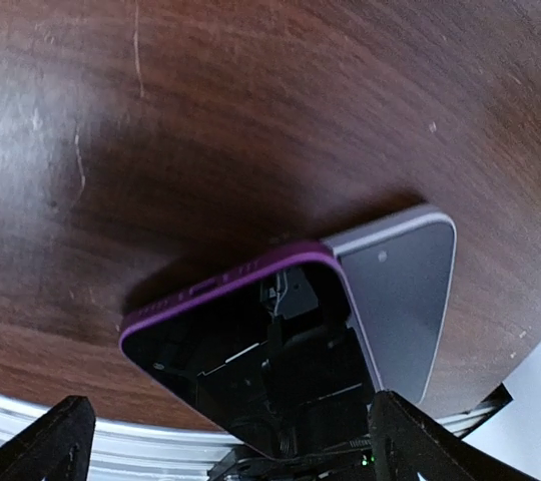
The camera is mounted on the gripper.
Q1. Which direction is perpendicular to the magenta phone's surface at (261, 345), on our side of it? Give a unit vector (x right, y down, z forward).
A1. x=0.20, y=0.56, z=-0.81

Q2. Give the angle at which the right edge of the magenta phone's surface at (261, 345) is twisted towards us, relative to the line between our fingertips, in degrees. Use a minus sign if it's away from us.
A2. -5

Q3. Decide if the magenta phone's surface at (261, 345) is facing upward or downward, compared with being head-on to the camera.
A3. down

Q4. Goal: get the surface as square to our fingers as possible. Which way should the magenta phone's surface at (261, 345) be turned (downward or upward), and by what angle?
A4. turn it up by 10 deg

